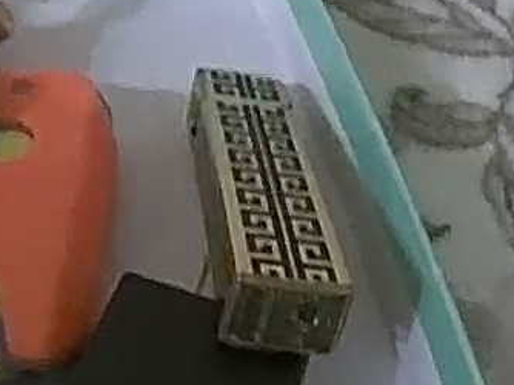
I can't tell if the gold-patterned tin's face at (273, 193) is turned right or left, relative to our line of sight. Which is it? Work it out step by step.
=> Normal (right, down, forward): x=0.21, y=-0.82, z=-0.53
Result: Right.
